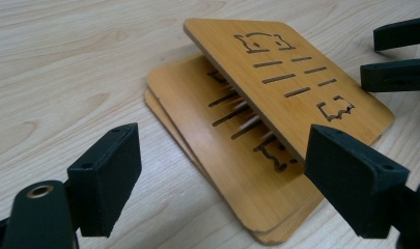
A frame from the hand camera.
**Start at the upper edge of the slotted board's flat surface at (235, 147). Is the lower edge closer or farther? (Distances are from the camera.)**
closer

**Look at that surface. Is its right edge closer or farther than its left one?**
farther

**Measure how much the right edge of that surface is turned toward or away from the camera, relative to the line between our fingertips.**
7° away

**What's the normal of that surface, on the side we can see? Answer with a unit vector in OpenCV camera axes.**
x=0.15, y=-0.51, z=-0.85

